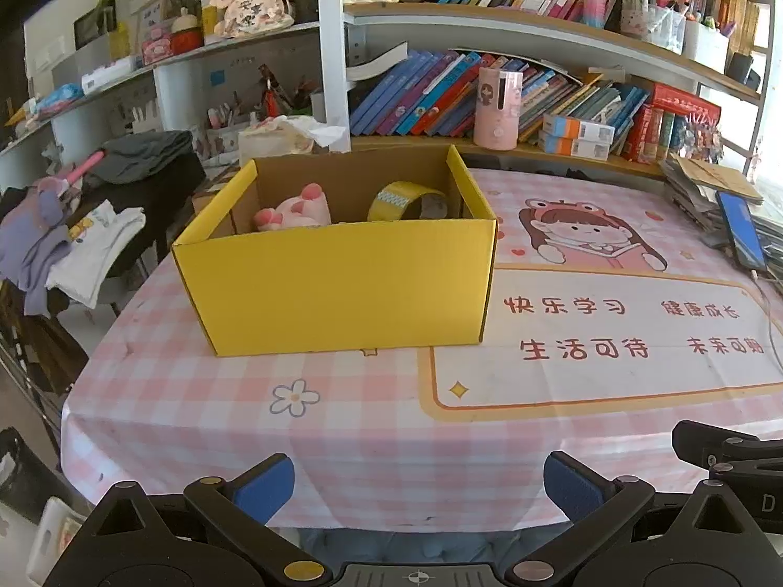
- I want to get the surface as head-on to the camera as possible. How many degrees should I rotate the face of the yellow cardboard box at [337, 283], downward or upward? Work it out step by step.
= Normal (right, down, forward): (0.02, 0.60, -0.80)
Result: Turn it up by 35°
